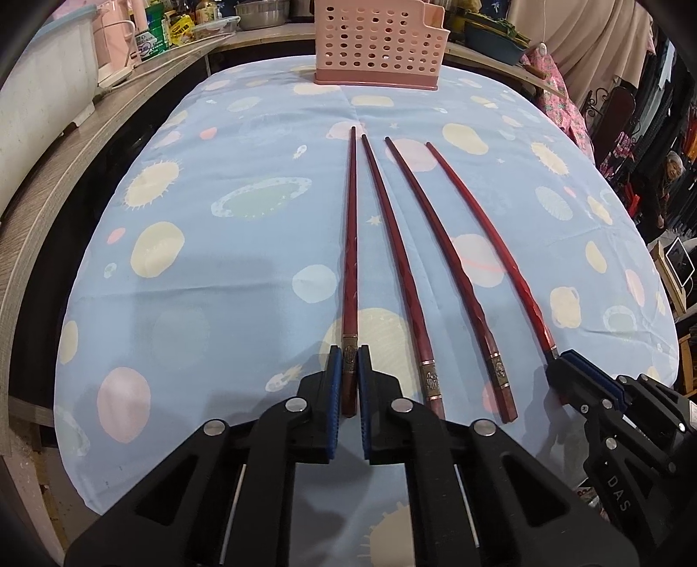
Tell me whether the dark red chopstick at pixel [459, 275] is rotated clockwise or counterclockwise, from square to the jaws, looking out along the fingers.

CCW.

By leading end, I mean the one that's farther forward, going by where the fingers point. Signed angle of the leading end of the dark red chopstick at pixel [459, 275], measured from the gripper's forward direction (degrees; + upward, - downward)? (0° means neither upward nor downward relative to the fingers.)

47

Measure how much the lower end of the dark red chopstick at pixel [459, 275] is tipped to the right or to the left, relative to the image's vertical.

24 deg right.

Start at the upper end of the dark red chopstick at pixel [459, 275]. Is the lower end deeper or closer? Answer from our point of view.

Closer.

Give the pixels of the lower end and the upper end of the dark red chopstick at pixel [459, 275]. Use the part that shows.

[511, 421] and [385, 137]

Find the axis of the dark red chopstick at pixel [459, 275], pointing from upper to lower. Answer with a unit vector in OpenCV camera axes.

[0.22, 0.86, -0.45]

